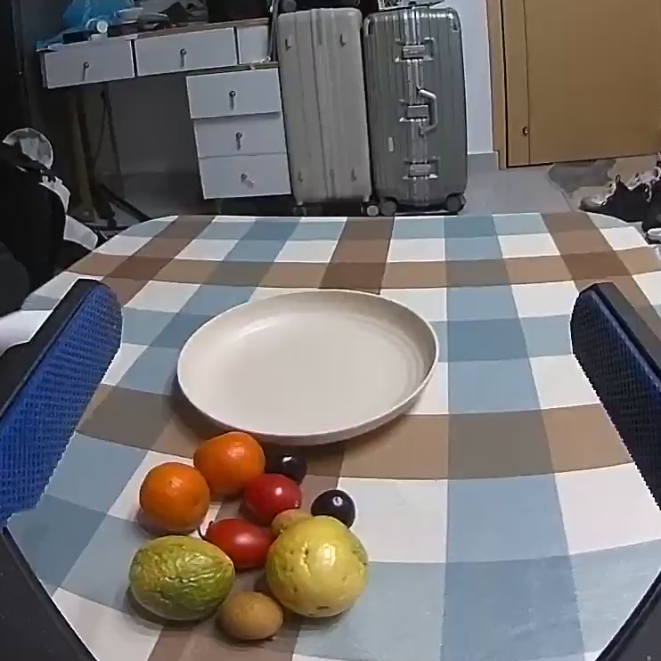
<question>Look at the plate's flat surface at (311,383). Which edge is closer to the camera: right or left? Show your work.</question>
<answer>Normal (right, down, forward): (-0.08, -0.83, -0.55)
Result: Right.</answer>
